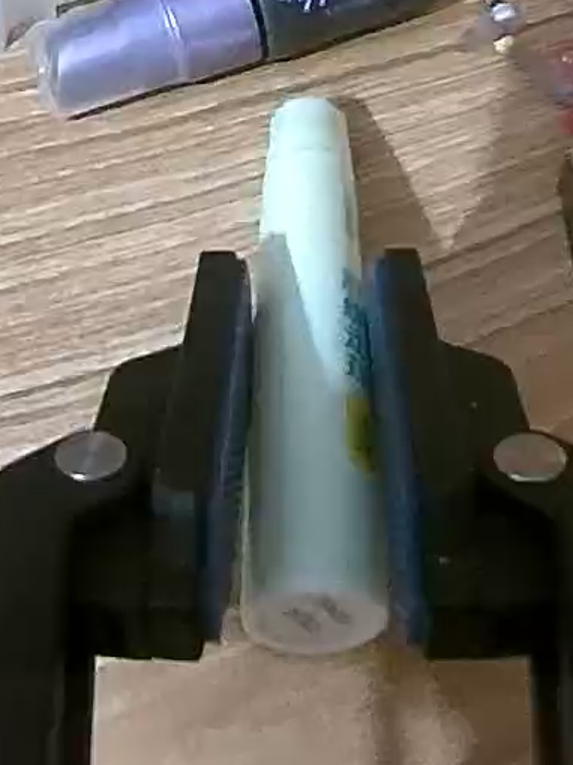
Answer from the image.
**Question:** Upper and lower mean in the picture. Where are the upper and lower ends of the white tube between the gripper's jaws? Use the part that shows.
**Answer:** (308, 98) and (313, 653)

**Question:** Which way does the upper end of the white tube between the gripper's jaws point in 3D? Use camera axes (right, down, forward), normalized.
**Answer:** x=0.01, y=-0.79, z=0.62

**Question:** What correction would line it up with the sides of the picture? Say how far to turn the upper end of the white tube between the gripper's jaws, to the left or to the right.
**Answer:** turn it 1° right

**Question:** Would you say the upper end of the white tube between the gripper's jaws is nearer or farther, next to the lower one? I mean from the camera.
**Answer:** farther

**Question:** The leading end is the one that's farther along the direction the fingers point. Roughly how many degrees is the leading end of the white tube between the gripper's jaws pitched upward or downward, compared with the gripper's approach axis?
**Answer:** 16° up

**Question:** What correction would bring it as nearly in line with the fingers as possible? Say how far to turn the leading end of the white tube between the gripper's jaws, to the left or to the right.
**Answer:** 0°

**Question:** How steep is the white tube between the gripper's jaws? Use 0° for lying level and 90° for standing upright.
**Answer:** 17°

